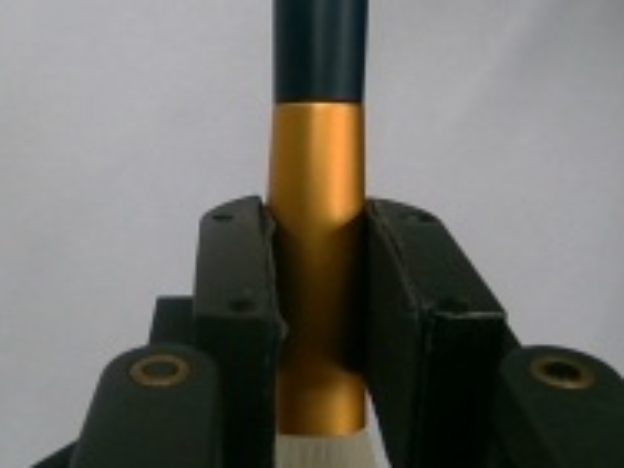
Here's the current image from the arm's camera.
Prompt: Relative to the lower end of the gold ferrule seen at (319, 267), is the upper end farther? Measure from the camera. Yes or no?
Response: No

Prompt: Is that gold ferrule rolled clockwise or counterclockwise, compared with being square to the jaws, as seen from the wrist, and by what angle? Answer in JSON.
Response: {"direction": "counterclockwise", "degrees": 2}

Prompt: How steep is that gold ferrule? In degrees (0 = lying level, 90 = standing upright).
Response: 23 degrees

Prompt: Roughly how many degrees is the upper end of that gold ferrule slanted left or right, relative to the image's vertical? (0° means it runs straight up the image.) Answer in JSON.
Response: {"direction": "left", "degrees": 1}

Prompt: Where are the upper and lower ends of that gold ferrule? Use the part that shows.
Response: (316, 103) and (322, 433)

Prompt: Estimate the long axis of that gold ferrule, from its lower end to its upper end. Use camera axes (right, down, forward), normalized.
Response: [-0.02, -0.99, -0.11]

